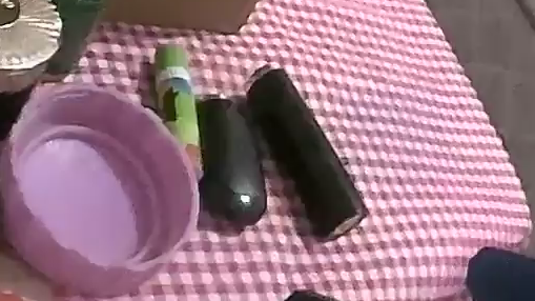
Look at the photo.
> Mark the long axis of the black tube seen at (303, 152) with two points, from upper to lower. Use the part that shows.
(253, 75) and (350, 231)
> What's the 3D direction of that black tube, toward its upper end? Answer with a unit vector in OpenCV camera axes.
(-0.53, -0.78, 0.33)
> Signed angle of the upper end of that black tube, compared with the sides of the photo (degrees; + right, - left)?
-32
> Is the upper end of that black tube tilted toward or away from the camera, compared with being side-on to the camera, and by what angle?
18° away from the camera.
